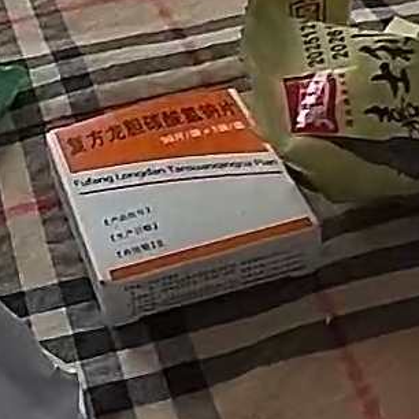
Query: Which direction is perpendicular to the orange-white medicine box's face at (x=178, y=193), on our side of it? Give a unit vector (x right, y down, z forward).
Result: [0.03, -0.66, -0.75]
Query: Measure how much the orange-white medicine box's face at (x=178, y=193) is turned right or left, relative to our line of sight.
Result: 0°
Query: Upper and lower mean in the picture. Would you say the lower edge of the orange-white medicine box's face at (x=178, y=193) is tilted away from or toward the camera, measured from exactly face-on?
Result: Toward
